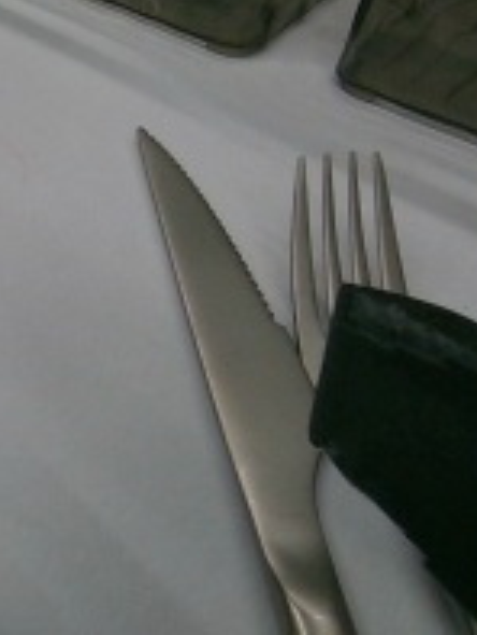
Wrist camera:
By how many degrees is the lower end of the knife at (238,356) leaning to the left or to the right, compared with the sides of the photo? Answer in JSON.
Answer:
{"direction": "right", "degrees": 19}
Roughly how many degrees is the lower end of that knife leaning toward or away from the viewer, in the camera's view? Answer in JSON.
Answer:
{"direction": "toward", "degrees": 31}
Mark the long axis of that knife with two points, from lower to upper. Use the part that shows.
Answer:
(336,634) and (156,124)
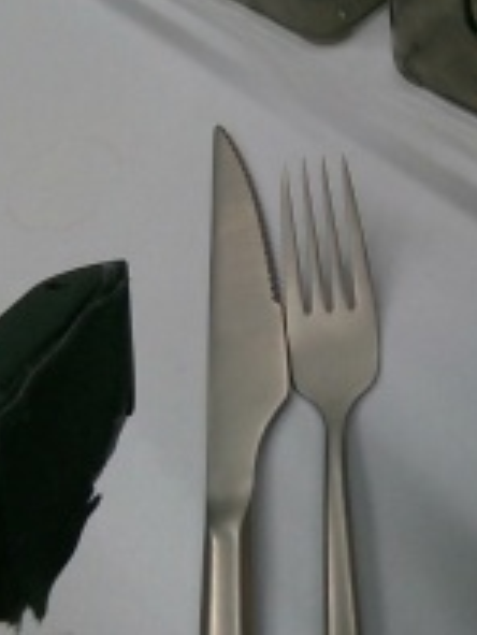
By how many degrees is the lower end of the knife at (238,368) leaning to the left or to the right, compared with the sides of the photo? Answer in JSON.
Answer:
{"direction": "left", "degrees": 2}
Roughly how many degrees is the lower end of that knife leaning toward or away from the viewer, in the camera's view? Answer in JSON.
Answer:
{"direction": "toward", "degrees": 26}
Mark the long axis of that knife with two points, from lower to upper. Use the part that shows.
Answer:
(230,633) and (246,131)
